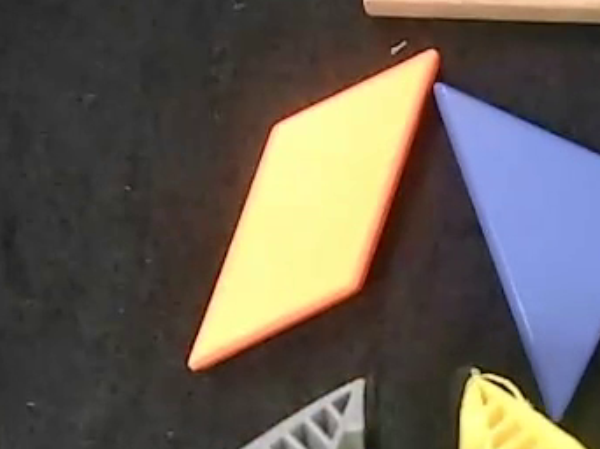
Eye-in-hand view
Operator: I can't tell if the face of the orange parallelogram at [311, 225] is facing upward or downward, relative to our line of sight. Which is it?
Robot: Up
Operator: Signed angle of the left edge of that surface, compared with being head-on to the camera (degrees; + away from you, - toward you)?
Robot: 11
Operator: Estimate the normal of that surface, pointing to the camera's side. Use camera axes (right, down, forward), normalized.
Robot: x=-0.21, y=-0.15, z=-0.97
